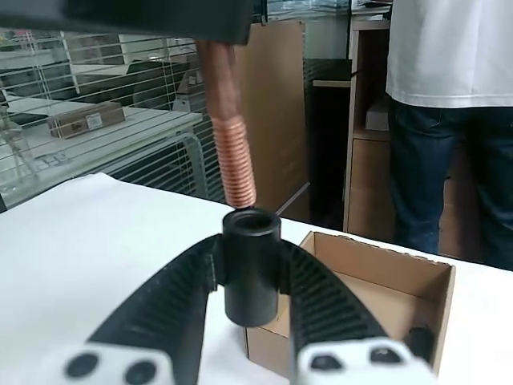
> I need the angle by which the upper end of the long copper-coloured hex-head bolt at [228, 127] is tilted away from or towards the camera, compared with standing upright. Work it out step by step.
Ends: upper [214, 38]; lower [242, 208]
Axis, lower to upper (right, down, forward): [-0.11, -0.83, -0.55]
Up: [-0.07, -0.90, -0.44]
Result: Towards the camera by 7 degrees
